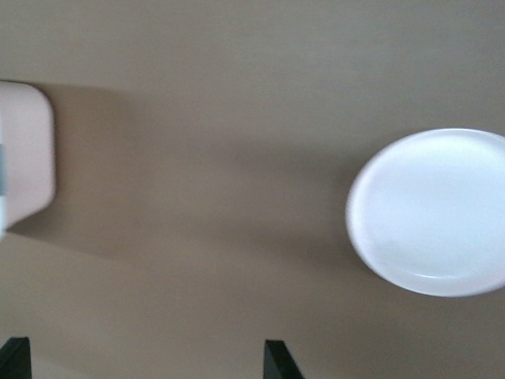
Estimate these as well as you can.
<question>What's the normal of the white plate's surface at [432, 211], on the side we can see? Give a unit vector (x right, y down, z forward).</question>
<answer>(-0.20, 0.22, -0.95)</answer>
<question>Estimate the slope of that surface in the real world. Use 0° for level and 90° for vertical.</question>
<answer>1 deg.</answer>
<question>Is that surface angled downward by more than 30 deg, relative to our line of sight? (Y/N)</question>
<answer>N</answer>
